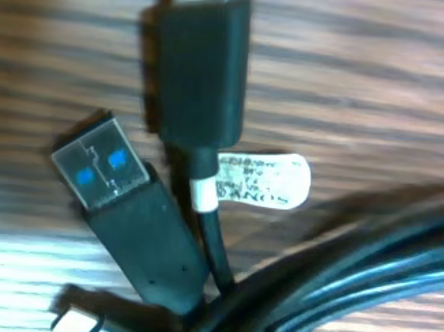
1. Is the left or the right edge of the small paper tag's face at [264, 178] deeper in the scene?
Right
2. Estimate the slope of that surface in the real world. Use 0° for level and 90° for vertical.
2°
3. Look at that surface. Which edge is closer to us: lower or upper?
Upper
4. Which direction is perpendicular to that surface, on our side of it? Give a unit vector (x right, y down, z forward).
x=0.41, y=0.40, z=-0.82
